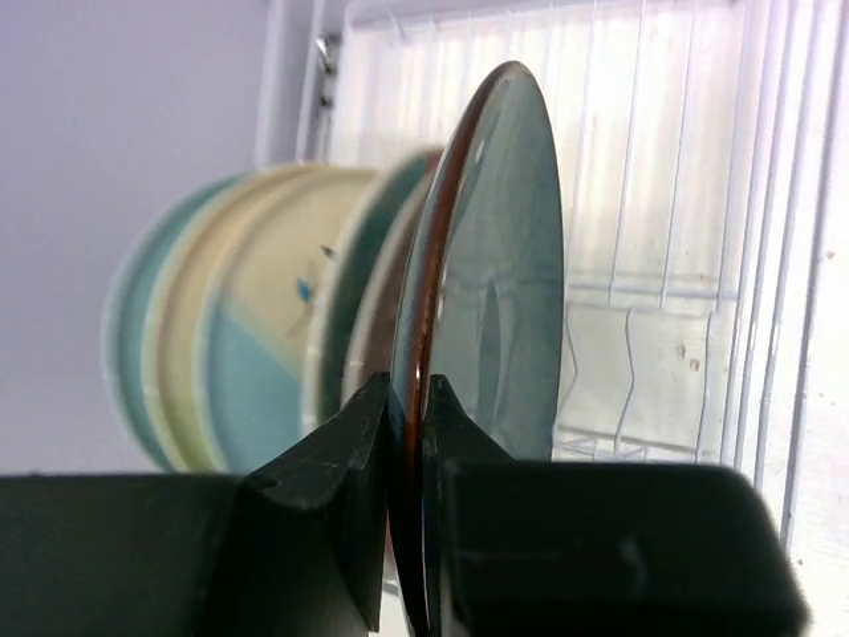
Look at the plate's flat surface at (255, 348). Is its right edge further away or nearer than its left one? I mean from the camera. further away
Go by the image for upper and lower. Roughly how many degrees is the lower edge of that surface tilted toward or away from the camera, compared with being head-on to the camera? 5 degrees away
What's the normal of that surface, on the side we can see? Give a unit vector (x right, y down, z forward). [0.71, 0.03, -0.70]
